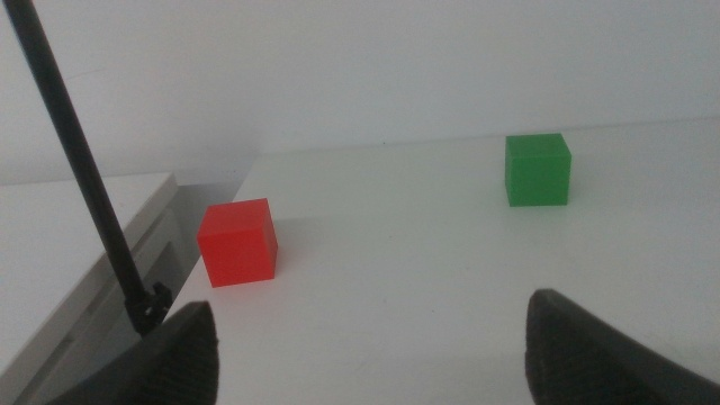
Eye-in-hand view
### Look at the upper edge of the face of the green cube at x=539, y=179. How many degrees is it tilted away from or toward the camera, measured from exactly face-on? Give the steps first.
Normal (right, down, forward): [-0.15, 0.56, -0.81]
Result: 32° toward

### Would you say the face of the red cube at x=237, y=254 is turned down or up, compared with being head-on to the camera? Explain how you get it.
Normal (right, down, forward): [0.09, 0.54, -0.83]
Result: Down

